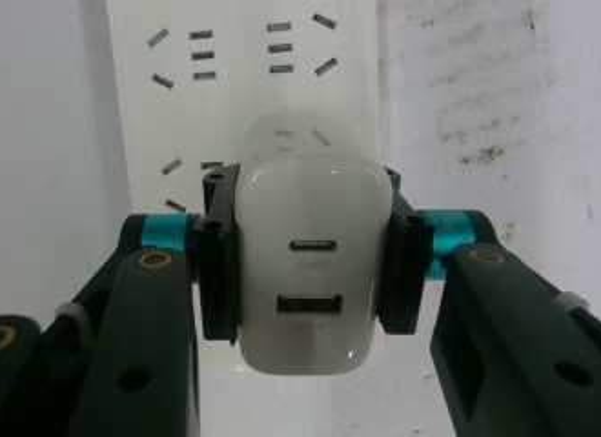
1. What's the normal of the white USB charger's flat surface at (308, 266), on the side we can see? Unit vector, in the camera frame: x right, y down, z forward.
[0.07, 0.32, -0.94]
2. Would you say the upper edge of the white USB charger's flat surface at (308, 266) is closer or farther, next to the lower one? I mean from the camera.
Closer
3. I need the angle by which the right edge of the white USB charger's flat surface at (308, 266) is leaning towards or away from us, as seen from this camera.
Away by 6 deg
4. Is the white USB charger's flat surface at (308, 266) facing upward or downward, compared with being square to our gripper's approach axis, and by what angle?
Down by 1 deg
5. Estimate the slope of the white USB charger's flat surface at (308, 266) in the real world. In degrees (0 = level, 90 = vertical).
9 deg
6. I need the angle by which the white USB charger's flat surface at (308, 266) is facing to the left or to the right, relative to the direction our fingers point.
Left by 1 deg
